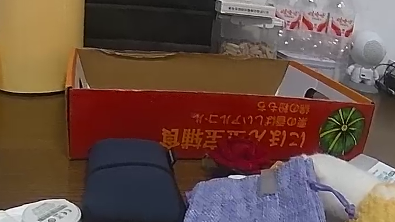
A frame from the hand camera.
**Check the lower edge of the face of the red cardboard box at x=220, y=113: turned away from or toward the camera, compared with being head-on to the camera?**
away from the camera

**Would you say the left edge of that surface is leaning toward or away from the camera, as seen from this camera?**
toward the camera

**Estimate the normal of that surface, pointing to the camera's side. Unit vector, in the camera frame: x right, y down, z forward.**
[0.22, 0.33, -0.92]

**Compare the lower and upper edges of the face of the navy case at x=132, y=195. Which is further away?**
the upper edge

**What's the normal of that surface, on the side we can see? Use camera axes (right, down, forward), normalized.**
[0.10, -0.93, -0.36]

